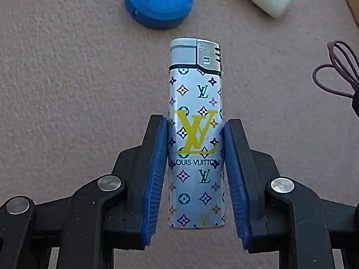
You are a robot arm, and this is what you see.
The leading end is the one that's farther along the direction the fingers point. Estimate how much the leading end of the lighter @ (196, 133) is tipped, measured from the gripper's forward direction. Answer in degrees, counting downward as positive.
-49
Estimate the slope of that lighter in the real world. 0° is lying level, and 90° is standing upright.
3 degrees
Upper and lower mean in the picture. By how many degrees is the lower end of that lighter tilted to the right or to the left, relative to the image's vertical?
right by 1 degree
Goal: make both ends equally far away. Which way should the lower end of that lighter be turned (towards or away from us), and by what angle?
turn it away from us by 10 degrees
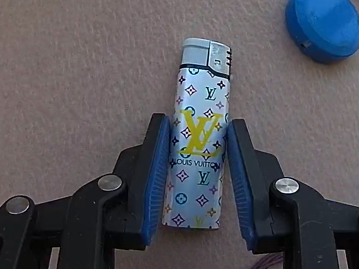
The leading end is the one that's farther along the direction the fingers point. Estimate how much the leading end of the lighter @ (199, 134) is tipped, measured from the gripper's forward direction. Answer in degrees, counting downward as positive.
-48
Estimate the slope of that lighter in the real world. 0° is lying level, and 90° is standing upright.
0 degrees
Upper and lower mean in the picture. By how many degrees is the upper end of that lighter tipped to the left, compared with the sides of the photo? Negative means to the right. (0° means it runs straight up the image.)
-5
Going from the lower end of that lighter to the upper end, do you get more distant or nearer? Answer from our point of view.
more distant
